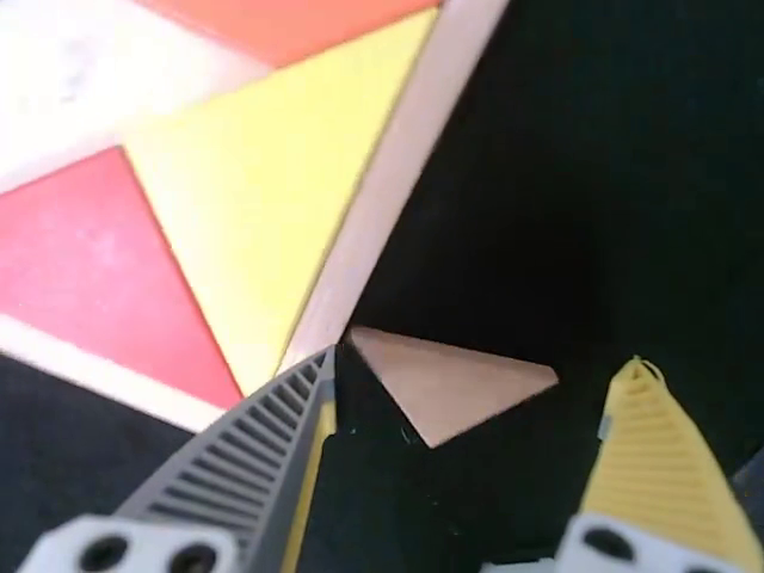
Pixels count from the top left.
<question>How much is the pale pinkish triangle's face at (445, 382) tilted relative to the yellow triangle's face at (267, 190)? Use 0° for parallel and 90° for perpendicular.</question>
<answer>0°.</answer>
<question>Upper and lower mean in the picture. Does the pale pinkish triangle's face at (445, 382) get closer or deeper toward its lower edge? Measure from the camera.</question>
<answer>Deeper.</answer>
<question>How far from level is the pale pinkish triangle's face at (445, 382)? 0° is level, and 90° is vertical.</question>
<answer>1°.</answer>
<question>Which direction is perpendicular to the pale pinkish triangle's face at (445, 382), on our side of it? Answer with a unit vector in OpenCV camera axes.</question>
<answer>[-0.05, 0.32, -0.95]</answer>
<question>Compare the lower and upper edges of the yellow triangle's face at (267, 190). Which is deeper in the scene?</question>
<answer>Lower.</answer>
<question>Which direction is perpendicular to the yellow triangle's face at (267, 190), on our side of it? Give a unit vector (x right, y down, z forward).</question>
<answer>[-0.05, 0.31, -0.95]</answer>
